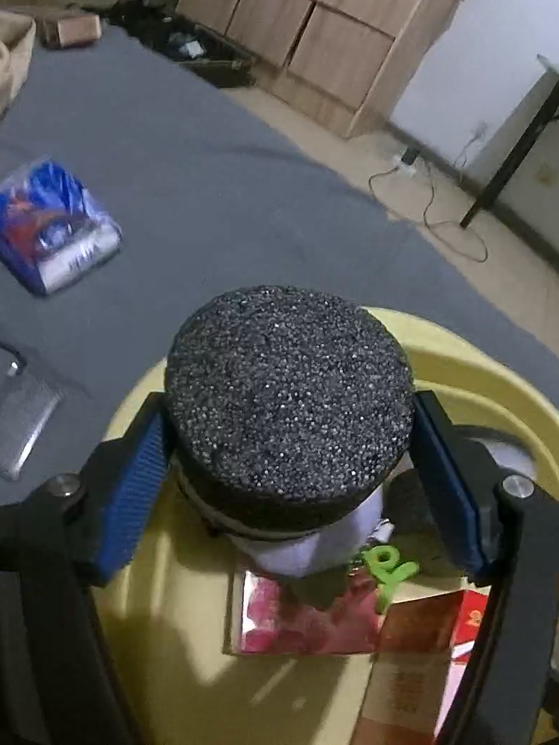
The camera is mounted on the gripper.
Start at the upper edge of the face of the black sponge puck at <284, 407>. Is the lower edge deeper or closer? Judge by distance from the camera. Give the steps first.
Normal (right, down, forward): (0.15, -0.46, -0.88)
Result: closer
